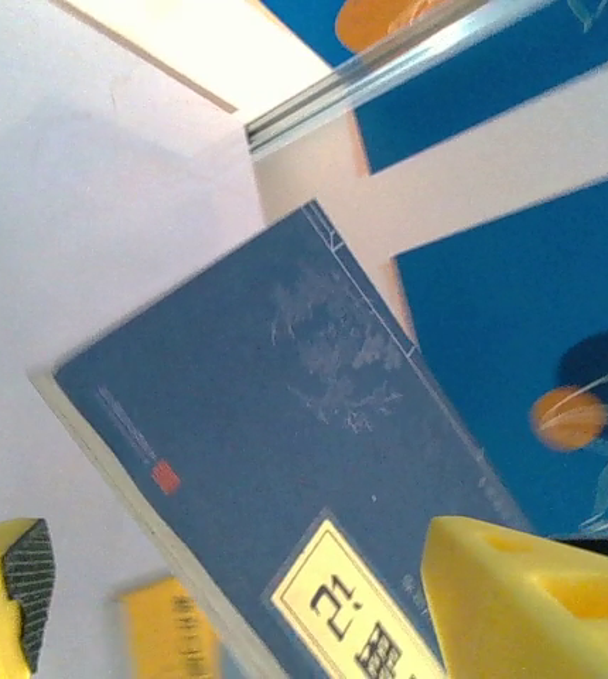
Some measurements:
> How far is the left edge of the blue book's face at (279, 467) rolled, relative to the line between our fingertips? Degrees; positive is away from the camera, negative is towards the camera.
-34
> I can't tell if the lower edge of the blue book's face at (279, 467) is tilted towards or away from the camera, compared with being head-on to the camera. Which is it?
towards the camera
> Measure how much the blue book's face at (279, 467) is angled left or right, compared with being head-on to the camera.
right by 39 degrees
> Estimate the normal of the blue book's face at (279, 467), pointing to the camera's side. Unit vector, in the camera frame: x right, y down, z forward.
x=0.64, y=-0.35, z=-0.68
